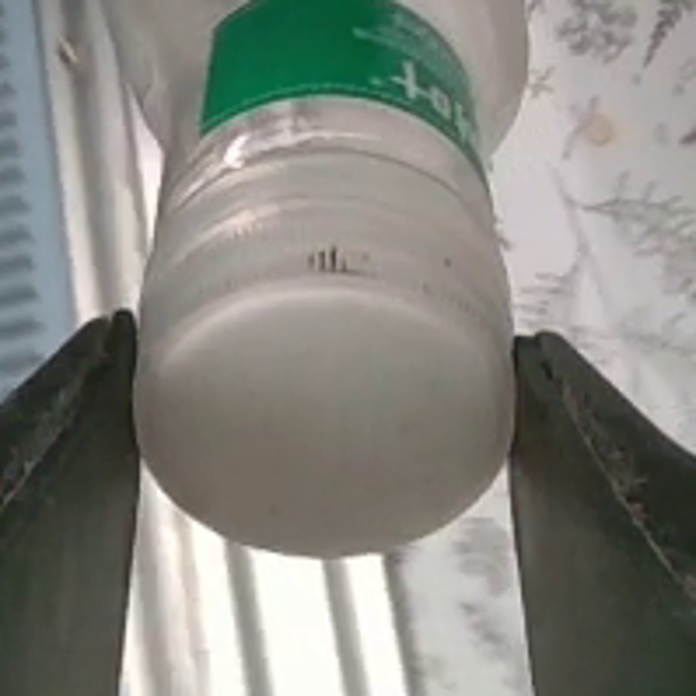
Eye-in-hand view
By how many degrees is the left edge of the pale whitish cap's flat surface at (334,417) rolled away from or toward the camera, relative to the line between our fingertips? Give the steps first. Normal (right, down, forward): x=0.03, y=0.62, z=-0.79
Line between the fingertips: x=1.00, y=0.00, z=0.00
Result: 2° toward the camera
